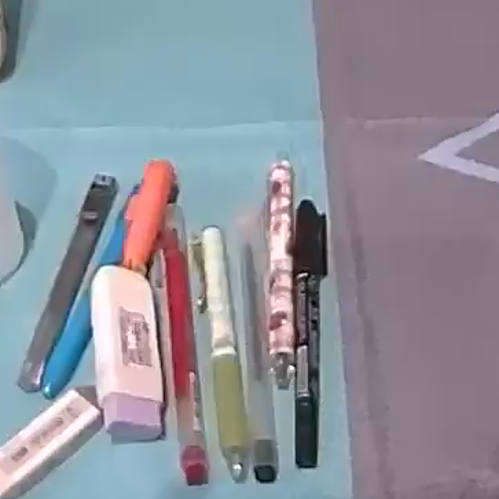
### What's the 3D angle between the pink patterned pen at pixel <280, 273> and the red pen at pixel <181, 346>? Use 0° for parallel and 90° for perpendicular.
8°

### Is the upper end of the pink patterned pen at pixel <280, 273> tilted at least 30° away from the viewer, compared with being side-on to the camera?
yes

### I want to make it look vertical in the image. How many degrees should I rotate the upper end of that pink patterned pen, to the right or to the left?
turn it right by 1°

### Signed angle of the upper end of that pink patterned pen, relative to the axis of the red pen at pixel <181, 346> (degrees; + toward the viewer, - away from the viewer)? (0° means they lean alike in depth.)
-1

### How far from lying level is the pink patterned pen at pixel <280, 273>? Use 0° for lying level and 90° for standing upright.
1°

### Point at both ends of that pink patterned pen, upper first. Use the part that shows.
<278, 158> and <281, 387>

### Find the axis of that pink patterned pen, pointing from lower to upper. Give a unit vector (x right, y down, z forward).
x=0.02, y=-0.74, z=0.68

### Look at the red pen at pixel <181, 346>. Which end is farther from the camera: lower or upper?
upper

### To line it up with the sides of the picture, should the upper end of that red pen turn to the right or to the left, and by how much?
turn it right by 5°

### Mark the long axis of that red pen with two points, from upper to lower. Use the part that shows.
<170, 207> and <194, 485>

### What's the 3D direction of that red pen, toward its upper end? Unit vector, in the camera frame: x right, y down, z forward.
x=-0.12, y=-0.74, z=0.67

